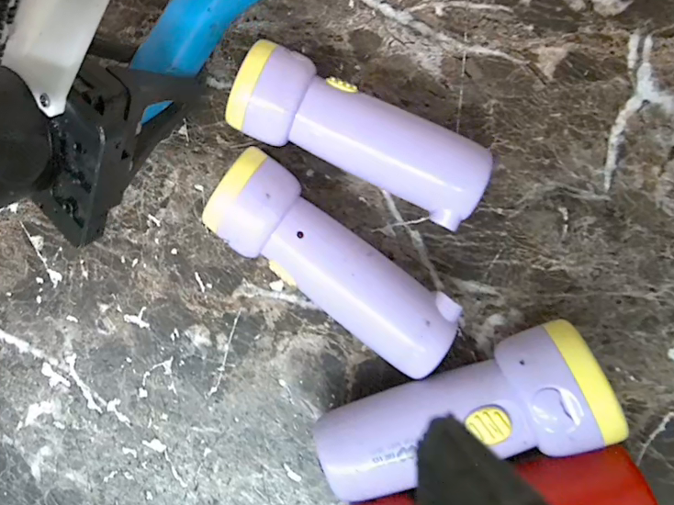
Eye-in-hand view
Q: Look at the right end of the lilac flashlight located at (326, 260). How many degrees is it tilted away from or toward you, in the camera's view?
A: away from me by 6 deg
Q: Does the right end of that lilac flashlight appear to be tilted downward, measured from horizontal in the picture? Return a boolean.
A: true
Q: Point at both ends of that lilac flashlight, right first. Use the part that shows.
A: (445, 354) and (222, 179)
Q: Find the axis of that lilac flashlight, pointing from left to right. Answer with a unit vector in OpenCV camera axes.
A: (0.81, 0.58, 0.10)
